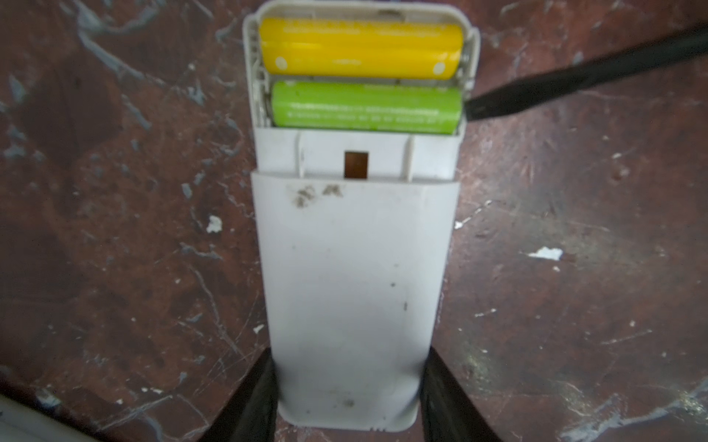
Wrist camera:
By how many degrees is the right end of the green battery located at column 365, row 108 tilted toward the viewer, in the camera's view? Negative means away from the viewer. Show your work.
Ends: right column 461, row 111; left column 271, row 105
Axis, left to right (right, down, forward): [1.00, 0.03, 0.01]
Result: -2

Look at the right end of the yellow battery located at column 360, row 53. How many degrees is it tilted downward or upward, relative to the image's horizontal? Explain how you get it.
Ends: right column 459, row 62; left column 260, row 44
Result: 5° down

